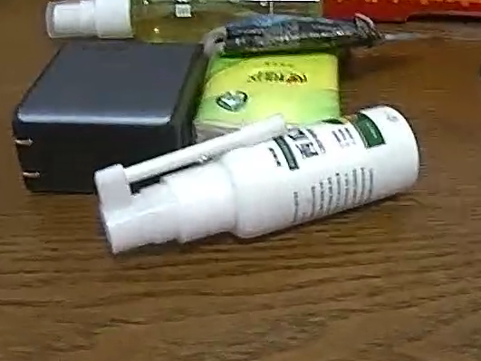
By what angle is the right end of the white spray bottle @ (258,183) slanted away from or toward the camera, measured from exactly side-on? away from the camera by 13 degrees
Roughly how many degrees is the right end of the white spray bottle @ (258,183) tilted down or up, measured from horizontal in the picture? up by 13 degrees
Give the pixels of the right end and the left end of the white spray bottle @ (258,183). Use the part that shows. (419,148) and (98,219)
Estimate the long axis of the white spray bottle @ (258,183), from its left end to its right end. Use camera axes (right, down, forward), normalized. (0.96, -0.21, 0.18)
